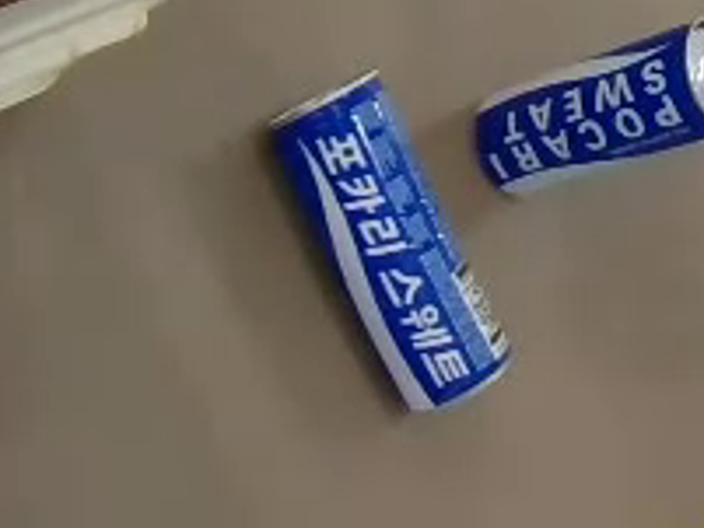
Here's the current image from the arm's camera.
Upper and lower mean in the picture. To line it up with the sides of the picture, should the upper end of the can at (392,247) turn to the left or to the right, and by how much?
Turn it 26° right.
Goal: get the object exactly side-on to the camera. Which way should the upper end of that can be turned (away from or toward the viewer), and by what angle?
Turn it 9° away from the viewer.
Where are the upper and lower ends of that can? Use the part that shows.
(323,94) and (469,395)
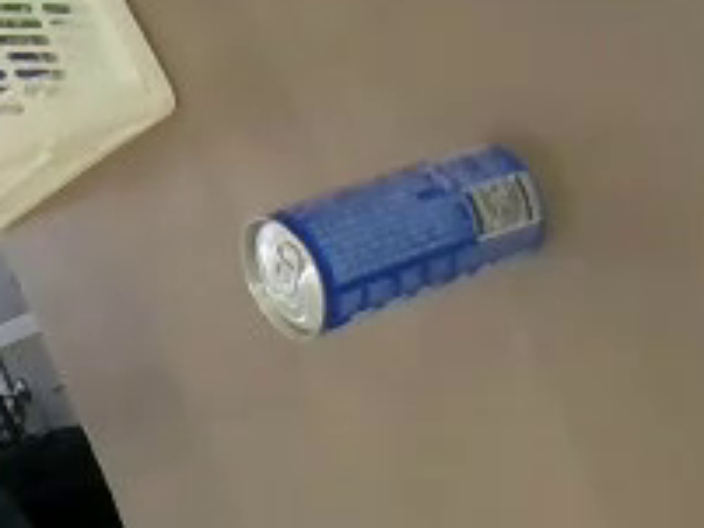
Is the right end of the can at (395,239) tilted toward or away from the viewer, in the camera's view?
Away.
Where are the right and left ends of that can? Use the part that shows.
(538,189) and (252,293)
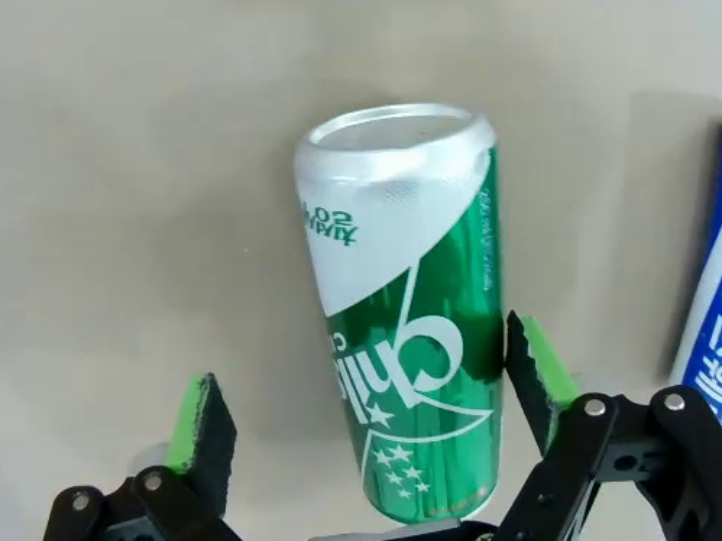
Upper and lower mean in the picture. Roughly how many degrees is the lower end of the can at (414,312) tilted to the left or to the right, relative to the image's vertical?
7° right.
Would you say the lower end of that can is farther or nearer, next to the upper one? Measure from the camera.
Farther.
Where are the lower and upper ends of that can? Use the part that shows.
(435,520) and (385,106)
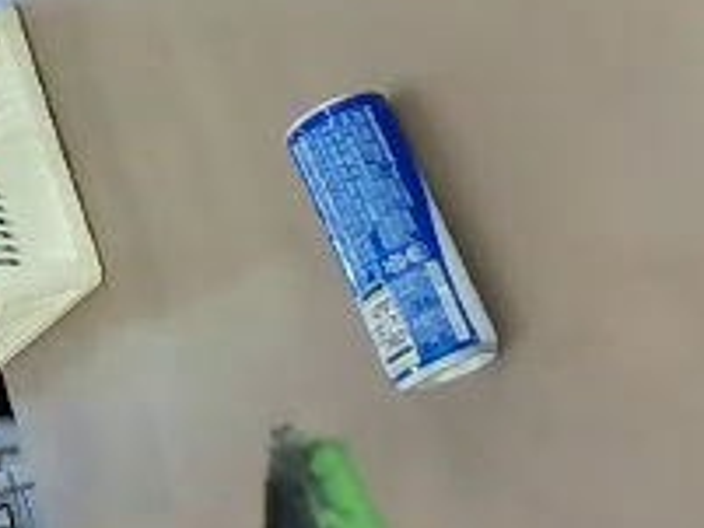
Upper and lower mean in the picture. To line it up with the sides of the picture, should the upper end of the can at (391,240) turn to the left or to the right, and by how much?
Turn it 23° right.
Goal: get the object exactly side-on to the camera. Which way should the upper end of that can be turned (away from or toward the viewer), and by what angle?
Turn it 14° toward the viewer.
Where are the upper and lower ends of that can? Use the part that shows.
(330,102) and (449,380)
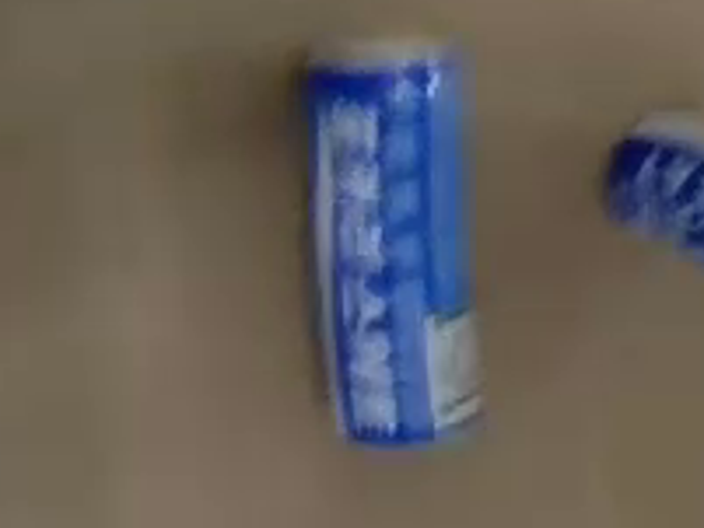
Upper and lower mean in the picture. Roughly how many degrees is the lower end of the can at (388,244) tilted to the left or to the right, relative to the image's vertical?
4° right.
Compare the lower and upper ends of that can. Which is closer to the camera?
Upper.
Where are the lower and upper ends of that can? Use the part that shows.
(408,447) and (379,40)
